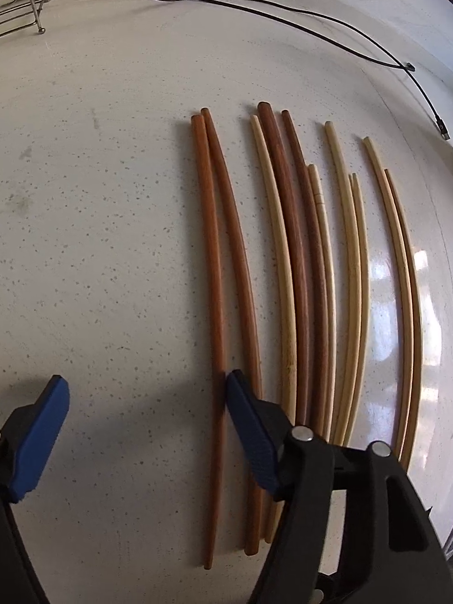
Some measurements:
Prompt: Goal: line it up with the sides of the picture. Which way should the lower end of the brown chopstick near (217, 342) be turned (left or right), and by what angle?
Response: Turn it left by 2 degrees

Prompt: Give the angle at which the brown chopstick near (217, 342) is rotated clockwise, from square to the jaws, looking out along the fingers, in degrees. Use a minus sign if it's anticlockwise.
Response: -2

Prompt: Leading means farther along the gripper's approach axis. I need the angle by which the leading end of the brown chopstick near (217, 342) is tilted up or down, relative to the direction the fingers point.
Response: Up by 71 degrees

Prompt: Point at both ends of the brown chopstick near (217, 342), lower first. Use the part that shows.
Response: (208, 569) and (196, 114)

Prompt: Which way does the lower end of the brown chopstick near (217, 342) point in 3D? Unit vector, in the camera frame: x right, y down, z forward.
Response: (0.05, 1.00, -0.08)

